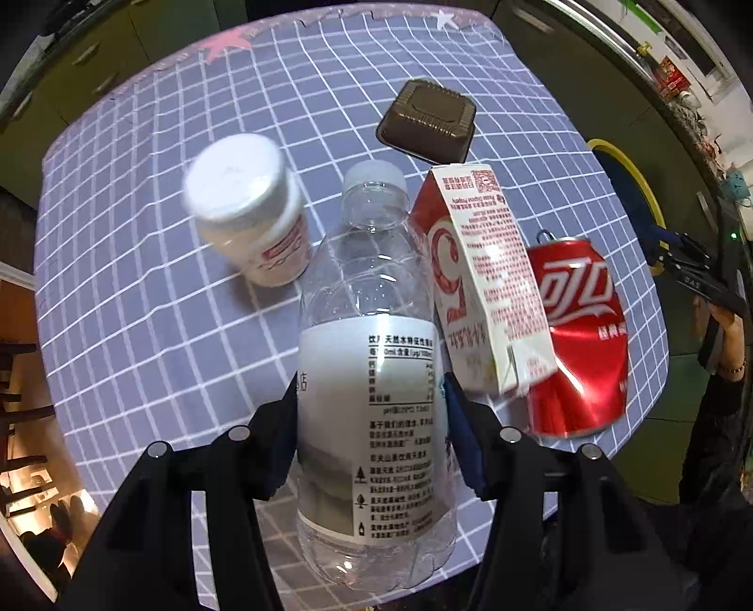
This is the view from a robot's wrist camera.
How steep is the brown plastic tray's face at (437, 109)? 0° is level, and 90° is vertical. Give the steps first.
Normal (right, down, forward): [0.07, -0.09, -0.99]
Up: [0.13, -0.16, -0.98]
Result: 5°

